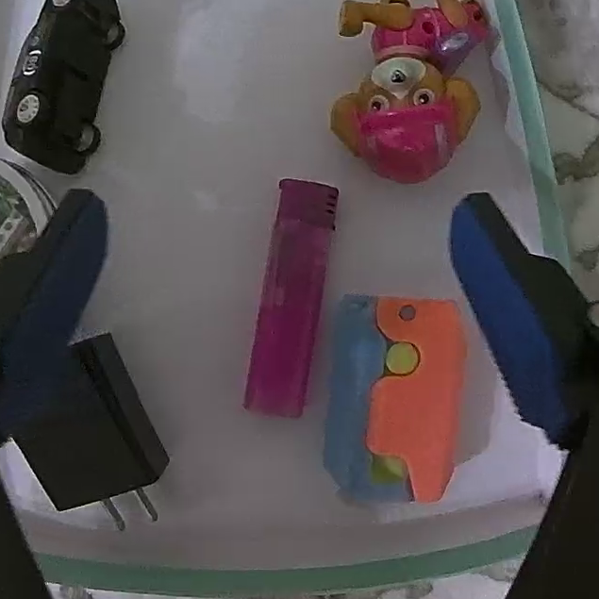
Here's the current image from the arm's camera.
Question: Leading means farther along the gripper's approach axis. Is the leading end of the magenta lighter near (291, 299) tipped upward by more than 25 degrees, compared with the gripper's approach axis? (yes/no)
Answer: Yes

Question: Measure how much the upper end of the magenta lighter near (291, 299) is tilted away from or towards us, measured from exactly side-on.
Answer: Away by 1 degree

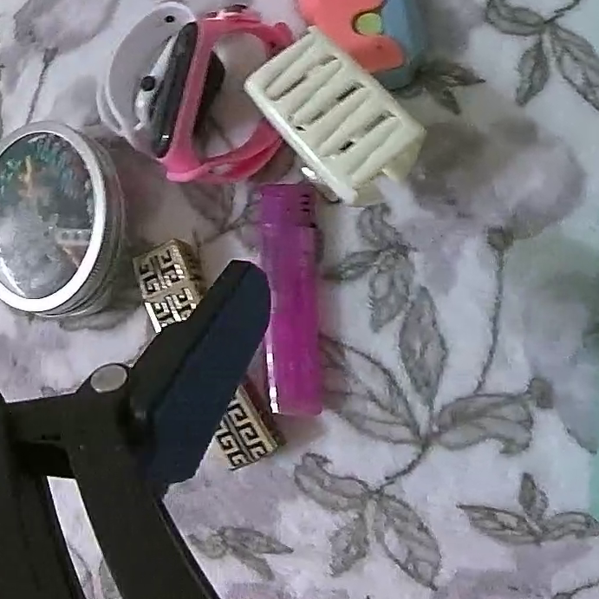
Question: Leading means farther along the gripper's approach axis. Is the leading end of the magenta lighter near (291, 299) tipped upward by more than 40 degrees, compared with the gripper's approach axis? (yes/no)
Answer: Yes

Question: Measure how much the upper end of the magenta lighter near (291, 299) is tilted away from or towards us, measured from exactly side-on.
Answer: Away by 1 degree

